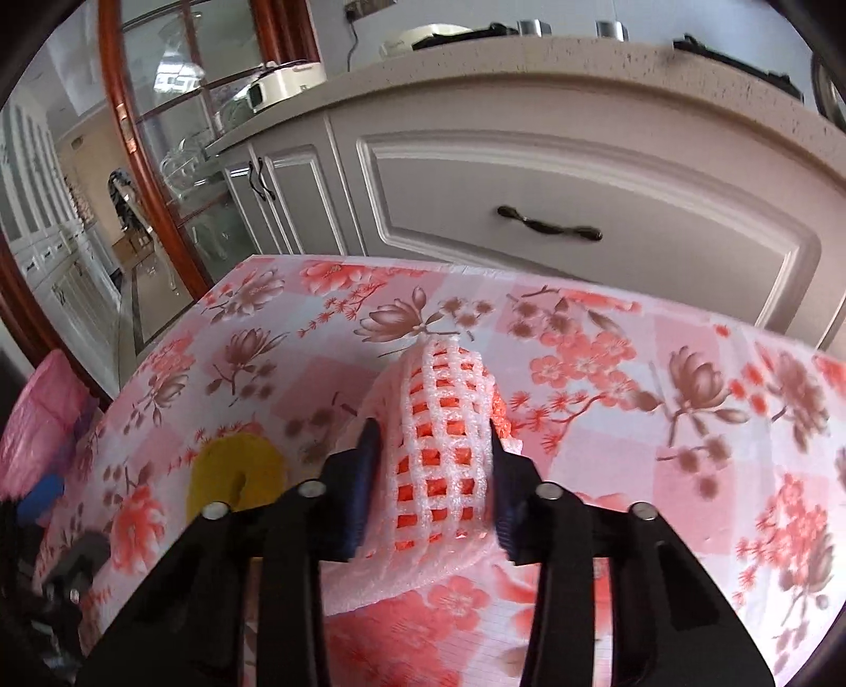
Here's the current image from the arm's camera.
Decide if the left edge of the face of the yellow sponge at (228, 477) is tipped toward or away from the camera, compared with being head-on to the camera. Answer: away
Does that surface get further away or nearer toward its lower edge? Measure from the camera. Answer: nearer
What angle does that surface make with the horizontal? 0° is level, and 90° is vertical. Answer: 1 degree
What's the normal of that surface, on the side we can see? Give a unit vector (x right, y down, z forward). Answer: x=-0.18, y=-0.69, z=-0.70
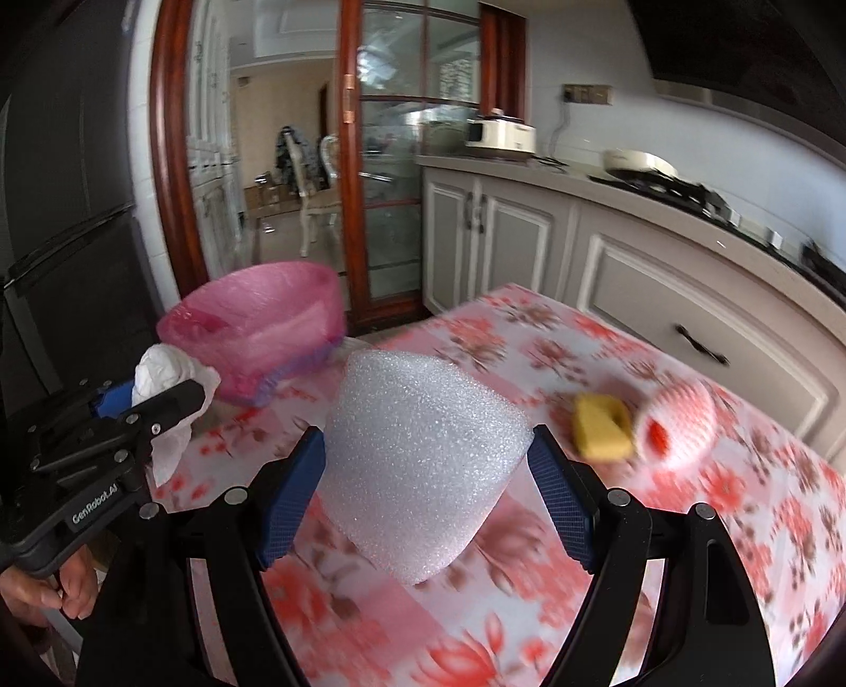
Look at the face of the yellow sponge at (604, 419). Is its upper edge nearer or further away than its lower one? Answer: further away
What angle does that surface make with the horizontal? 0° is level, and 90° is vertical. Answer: 5 degrees
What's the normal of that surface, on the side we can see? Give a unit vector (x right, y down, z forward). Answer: x=-0.09, y=-0.83, z=-0.54
